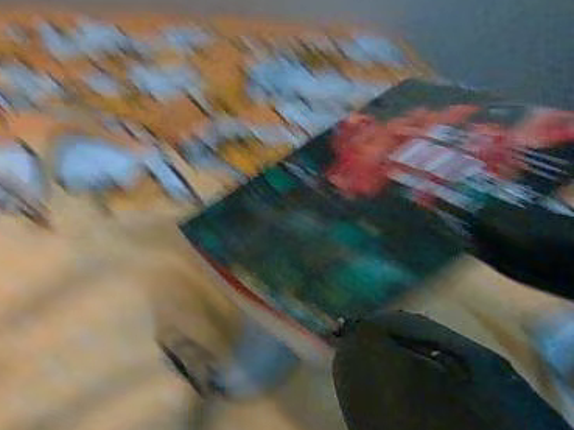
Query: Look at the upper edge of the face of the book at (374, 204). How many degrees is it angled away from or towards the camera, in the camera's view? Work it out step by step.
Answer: Normal (right, down, forward): x=-0.16, y=-0.70, z=-0.69
Result: Away by 46 degrees
